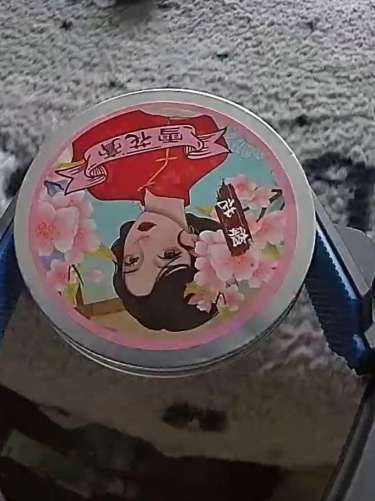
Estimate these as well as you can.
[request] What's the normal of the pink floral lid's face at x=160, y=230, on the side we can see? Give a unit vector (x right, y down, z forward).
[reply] x=0.00, y=-0.26, z=-0.96
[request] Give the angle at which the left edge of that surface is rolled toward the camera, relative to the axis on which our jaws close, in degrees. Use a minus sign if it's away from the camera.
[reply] -3
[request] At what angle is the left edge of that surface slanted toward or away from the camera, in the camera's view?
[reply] 3° away
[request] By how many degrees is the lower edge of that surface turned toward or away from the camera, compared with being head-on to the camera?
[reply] 18° toward
